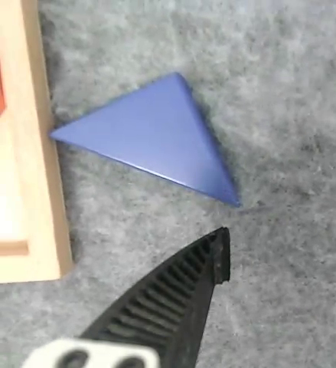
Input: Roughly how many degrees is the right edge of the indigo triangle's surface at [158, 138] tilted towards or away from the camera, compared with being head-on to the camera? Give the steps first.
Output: Normal (right, down, forward): x=-0.20, y=0.20, z=-0.96
Result: towards the camera by 13 deg
